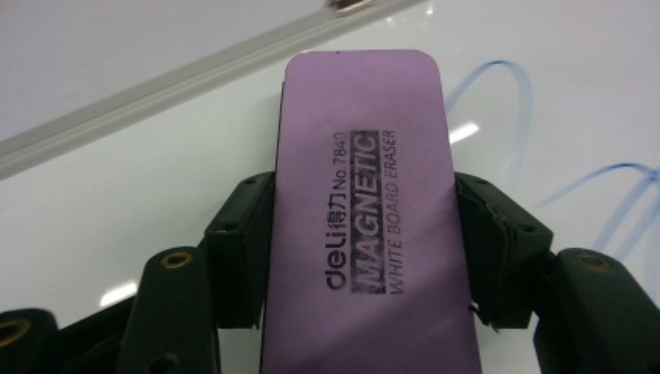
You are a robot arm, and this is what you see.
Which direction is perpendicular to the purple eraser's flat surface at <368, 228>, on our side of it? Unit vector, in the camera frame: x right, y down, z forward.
(-0.03, -0.33, -0.94)
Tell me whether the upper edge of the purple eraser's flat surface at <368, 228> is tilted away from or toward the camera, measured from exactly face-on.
away from the camera
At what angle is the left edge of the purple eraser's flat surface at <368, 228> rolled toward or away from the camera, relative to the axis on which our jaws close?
2 degrees away from the camera
